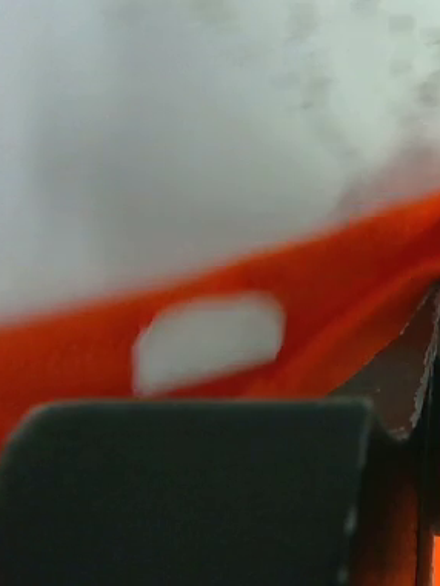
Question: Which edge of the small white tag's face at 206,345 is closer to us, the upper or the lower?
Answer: the upper edge

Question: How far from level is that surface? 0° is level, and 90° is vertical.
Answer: 1°

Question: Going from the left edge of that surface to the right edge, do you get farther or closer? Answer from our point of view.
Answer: farther

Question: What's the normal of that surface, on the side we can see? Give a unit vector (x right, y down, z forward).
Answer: (0.19, 0.39, -0.90)

